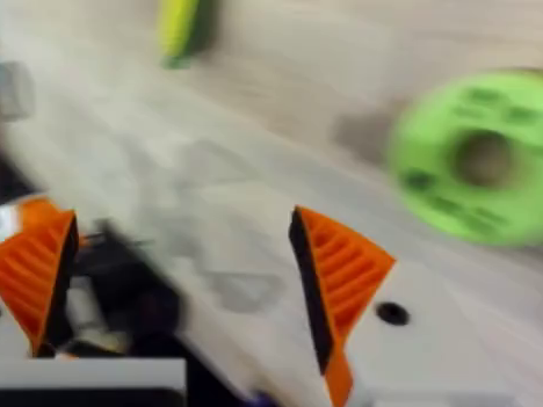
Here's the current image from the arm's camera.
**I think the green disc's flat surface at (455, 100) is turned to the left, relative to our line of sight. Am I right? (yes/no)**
yes

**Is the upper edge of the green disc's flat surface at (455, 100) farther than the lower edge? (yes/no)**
no

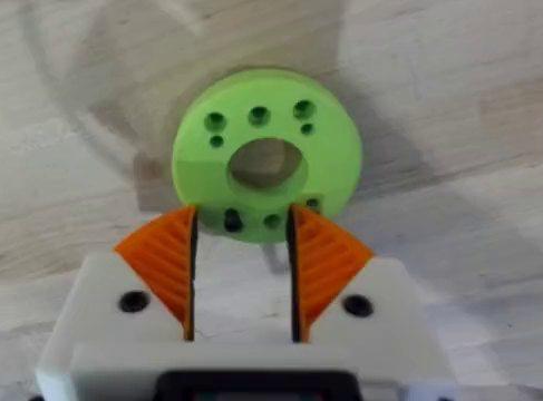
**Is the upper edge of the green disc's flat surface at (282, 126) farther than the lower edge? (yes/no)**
no

